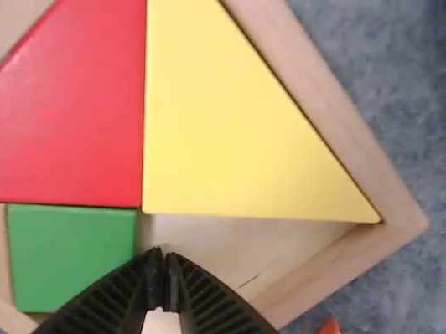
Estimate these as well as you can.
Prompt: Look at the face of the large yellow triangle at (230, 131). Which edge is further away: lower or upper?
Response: the lower edge

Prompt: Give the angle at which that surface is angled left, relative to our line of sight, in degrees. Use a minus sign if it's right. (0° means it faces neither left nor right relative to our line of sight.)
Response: -9

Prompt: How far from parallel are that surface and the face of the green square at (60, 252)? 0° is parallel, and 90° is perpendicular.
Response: 0 degrees

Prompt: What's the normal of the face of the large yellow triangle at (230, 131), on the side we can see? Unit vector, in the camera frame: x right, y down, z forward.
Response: [0.13, 0.27, -0.95]

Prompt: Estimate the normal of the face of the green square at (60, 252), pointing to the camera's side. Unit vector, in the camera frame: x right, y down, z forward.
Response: [0.13, 0.27, -0.95]

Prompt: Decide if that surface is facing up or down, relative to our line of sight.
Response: down

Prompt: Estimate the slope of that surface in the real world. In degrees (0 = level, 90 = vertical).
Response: 1 degree

